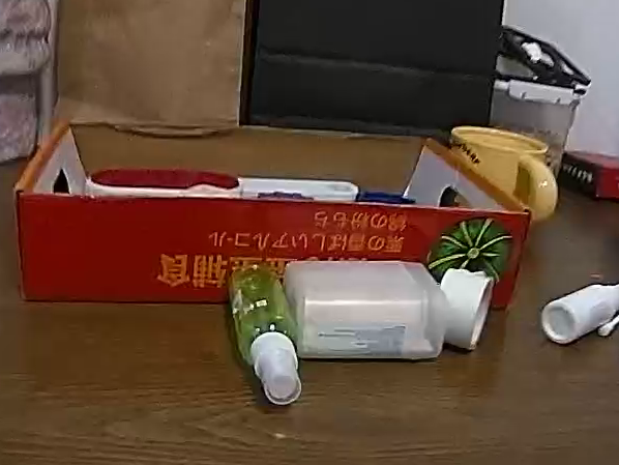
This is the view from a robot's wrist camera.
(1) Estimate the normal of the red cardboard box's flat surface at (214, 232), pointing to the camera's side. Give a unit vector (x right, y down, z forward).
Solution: [0.16, 0.37, -0.92]
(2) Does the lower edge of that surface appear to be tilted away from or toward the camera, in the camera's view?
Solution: Away.
